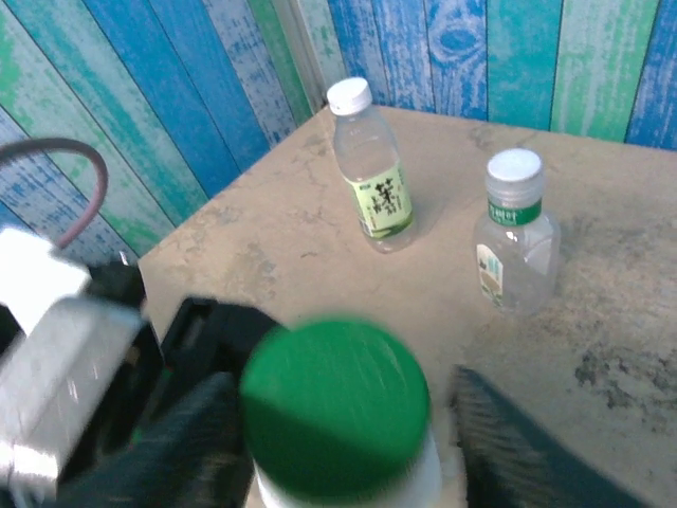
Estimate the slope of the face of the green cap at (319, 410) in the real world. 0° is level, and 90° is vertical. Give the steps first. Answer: Normal (right, down, forward): [-0.04, -0.53, -0.84]
Up: [-0.29, -0.66, -0.69]
Result: 18°
